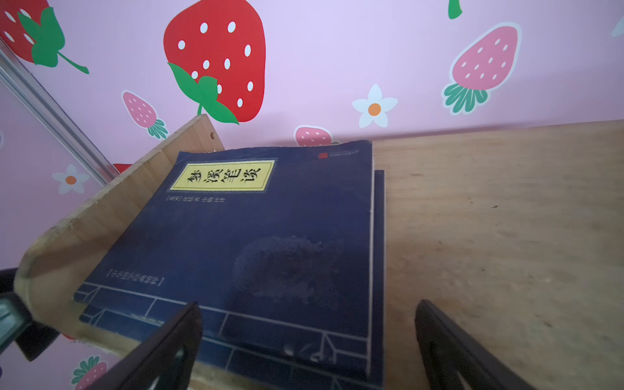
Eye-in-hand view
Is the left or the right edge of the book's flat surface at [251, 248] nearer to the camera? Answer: right
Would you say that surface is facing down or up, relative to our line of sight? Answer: up
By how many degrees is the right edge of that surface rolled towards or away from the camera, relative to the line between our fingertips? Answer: 12 degrees towards
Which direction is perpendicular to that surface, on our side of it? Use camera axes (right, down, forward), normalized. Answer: x=-0.19, y=-0.66, z=-0.73
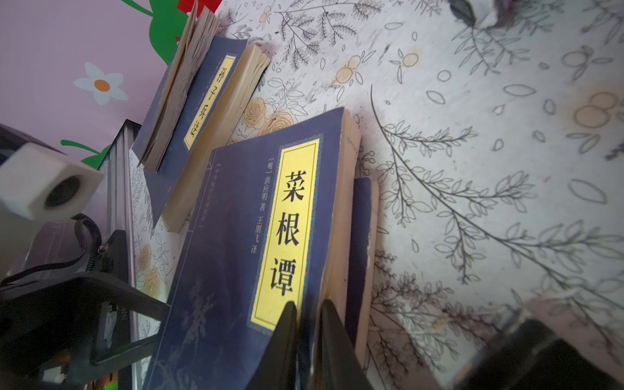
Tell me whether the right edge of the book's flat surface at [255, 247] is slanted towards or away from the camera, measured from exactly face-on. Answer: towards
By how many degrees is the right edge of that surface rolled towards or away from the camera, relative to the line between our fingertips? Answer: 37 degrees towards
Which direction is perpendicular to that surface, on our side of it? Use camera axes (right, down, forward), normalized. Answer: x=-0.59, y=-0.30, z=-0.75
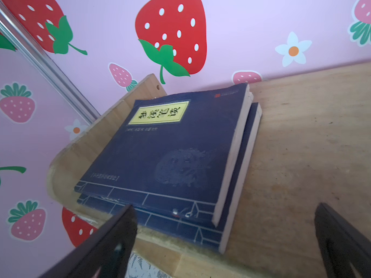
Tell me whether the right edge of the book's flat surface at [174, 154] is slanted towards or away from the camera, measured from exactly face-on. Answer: towards
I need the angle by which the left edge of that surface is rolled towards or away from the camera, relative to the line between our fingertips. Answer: 23 degrees away
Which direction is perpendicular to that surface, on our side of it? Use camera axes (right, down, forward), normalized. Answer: x=-0.53, y=-0.59, z=-0.61
